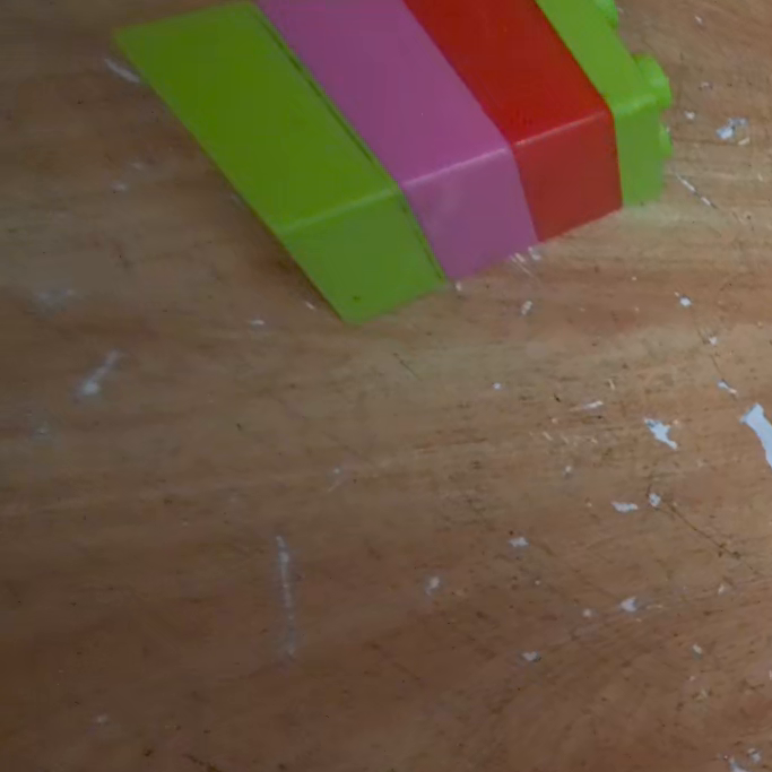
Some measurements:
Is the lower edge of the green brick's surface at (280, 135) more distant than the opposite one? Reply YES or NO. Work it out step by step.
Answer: Normal (right, down, forward): x=-0.22, y=-0.34, z=-0.92
Result: NO
